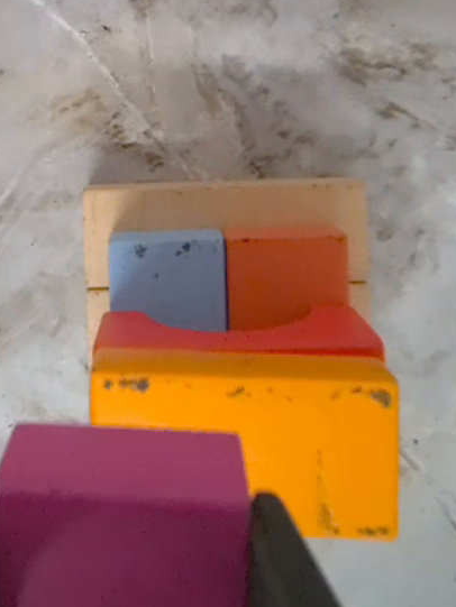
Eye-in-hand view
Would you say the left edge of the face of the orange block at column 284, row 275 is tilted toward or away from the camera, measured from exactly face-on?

Toward

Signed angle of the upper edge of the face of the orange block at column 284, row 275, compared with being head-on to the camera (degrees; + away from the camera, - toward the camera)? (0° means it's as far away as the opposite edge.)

-10

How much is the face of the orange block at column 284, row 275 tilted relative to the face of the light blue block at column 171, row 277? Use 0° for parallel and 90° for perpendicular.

2°

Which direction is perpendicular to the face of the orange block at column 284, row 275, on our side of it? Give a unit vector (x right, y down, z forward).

(0.08, 0.20, -0.98)

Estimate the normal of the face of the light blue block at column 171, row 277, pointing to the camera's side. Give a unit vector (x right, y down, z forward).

(0.06, 0.20, -0.98)

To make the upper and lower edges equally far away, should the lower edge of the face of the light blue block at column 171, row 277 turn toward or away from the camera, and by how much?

Turn it toward the camera by 10°

